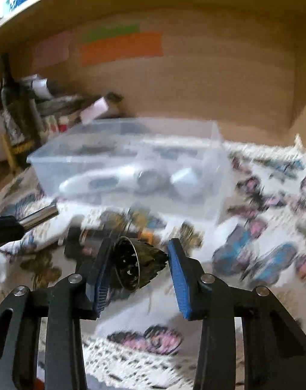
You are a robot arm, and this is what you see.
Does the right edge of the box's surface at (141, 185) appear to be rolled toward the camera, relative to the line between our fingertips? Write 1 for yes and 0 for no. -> 1
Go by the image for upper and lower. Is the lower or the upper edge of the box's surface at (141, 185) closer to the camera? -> The upper edge.
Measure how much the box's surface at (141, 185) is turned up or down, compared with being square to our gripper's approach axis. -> Down by 29°.
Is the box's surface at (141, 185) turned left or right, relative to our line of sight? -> Left.
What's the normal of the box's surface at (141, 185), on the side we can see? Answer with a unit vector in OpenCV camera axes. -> x=-0.22, y=0.65, z=-0.73
